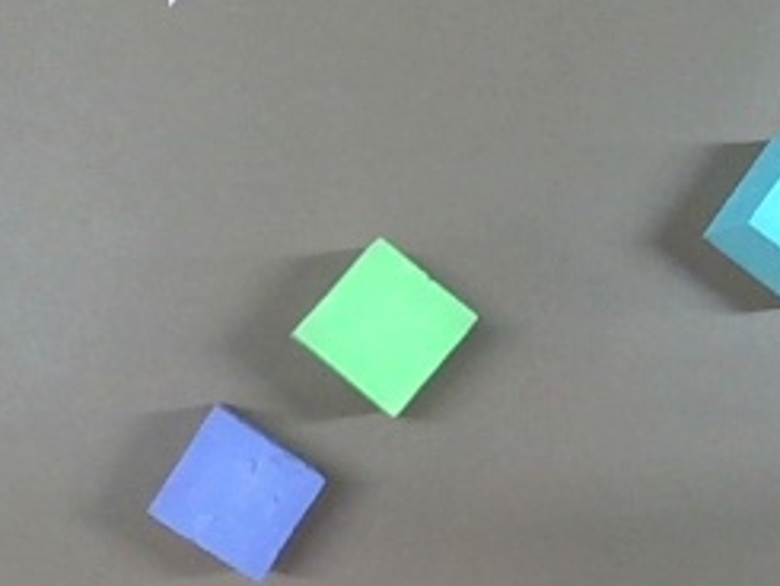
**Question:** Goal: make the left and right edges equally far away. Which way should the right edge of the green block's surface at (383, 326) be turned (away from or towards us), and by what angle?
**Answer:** turn it 6 degrees towards us

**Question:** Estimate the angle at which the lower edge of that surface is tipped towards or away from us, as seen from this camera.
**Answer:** 2 degrees towards us

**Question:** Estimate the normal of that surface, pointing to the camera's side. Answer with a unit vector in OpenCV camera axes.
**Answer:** x=0.11, y=-0.06, z=-0.99

